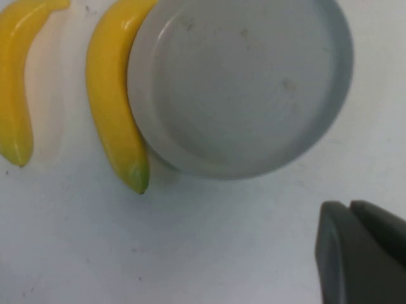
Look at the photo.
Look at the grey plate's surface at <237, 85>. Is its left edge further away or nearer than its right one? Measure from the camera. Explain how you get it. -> Normal (right, down, forward): x=-0.32, y=-0.16, z=-0.93
Result: further away
